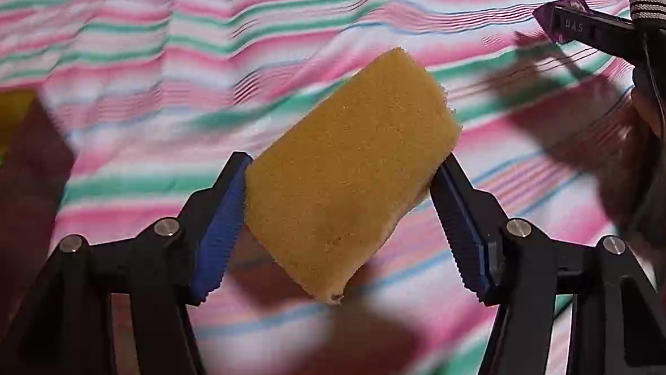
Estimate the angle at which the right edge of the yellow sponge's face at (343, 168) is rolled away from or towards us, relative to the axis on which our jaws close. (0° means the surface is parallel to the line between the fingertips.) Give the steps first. Normal (right, down, forward): [-0.10, -0.24, -0.97]
Line between the fingertips: [1.00, 0.01, -0.01]
Result: Towards by 6°.
